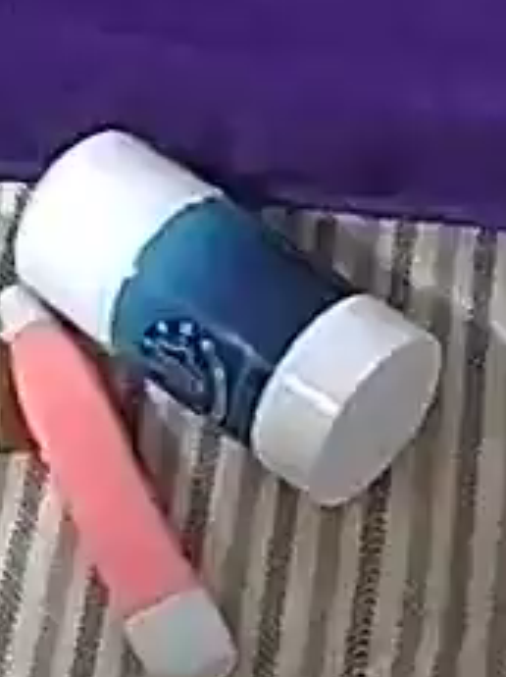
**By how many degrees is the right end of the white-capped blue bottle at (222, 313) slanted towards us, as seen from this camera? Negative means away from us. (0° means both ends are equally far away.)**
27

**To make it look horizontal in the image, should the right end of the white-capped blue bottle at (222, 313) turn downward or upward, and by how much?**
turn it up by 36 degrees

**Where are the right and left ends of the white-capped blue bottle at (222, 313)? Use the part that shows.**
(408, 444) and (39, 177)

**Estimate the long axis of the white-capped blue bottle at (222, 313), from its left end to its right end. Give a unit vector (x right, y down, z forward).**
[0.74, 0.53, -0.42]

